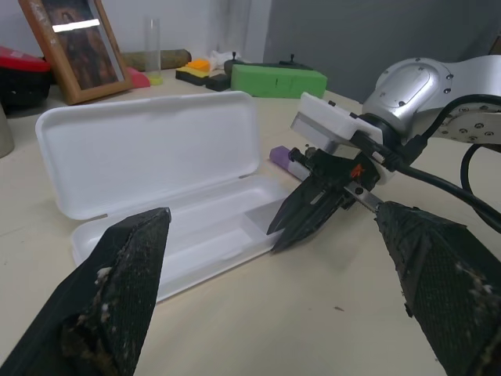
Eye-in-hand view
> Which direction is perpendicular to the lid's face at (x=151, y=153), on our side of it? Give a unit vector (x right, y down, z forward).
x=0.63, y=0.24, z=-0.74
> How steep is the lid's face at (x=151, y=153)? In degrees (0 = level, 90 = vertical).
74 degrees
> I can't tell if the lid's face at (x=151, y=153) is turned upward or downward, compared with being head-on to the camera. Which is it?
Downward
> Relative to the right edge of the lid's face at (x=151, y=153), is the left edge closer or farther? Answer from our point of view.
Closer
